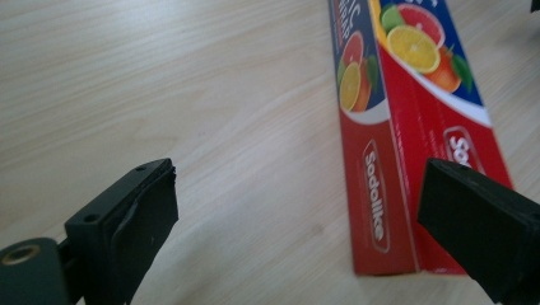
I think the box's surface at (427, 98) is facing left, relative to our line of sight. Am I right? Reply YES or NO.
NO
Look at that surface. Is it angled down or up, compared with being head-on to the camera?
Up.
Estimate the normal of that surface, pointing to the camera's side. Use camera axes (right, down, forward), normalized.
x=0.11, y=-0.41, z=-0.91
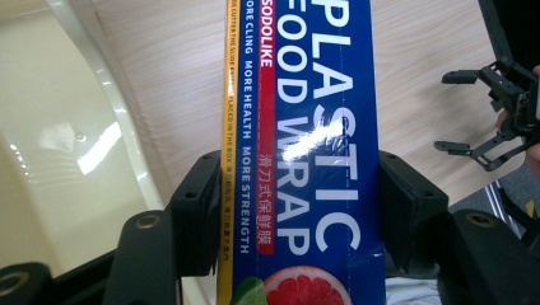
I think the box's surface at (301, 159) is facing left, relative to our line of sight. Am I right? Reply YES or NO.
NO
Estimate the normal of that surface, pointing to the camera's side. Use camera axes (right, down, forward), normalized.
x=0.10, y=-0.20, z=-0.98
